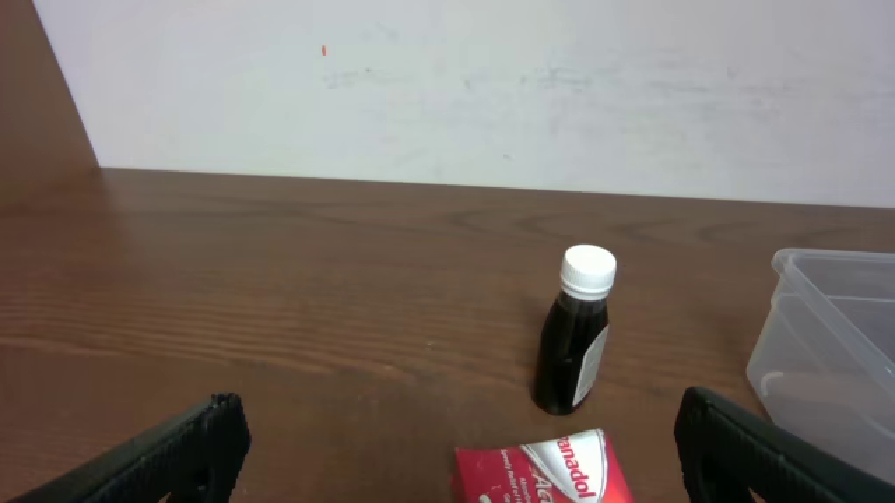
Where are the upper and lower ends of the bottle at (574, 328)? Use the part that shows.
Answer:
(591, 245) and (557, 415)
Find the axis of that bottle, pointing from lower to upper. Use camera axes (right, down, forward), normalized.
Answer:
[0.05, -0.91, -0.41]
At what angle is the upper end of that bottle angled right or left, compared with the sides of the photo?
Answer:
11° right
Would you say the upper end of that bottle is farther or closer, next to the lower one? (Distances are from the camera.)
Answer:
closer
